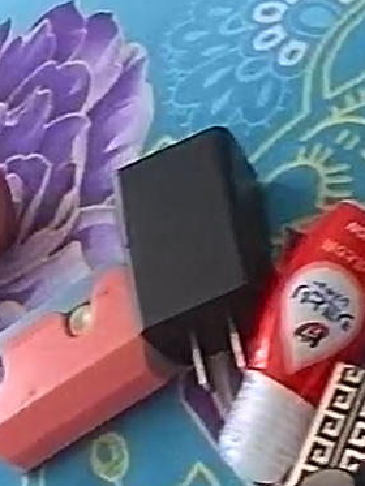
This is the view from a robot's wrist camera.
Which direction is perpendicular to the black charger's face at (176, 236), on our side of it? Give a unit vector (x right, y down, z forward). (-0.46, -0.41, -0.79)
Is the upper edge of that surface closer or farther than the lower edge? Farther.
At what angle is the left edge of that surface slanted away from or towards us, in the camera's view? Away by 31 degrees.
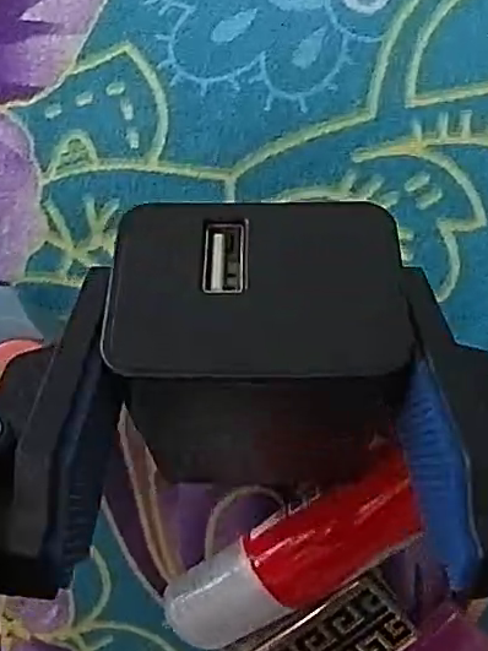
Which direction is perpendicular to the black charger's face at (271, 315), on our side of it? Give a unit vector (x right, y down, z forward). (0.04, -0.56, -0.83)
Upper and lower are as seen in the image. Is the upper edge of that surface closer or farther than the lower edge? Farther.
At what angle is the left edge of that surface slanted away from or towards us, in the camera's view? Towards by 5 degrees.
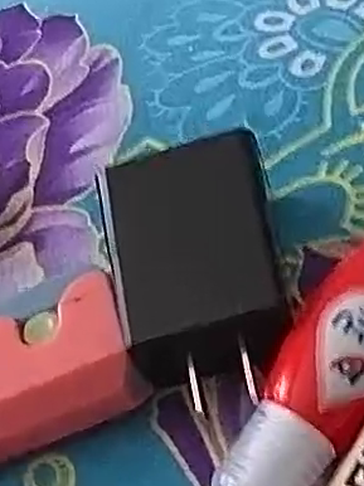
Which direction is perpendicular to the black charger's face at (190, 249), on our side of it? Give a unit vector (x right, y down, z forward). (-0.28, -0.47, -0.83)
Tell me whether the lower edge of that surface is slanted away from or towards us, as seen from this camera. Towards.
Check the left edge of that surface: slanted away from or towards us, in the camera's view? Away.
